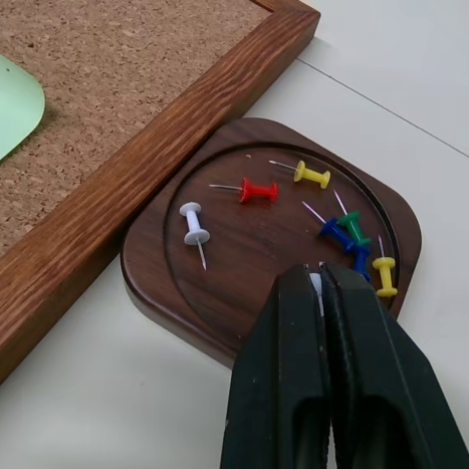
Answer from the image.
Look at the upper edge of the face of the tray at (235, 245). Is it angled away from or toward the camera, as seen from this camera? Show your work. Normal (right, down, forward): (0.21, -0.47, -0.86)
Result: Away.
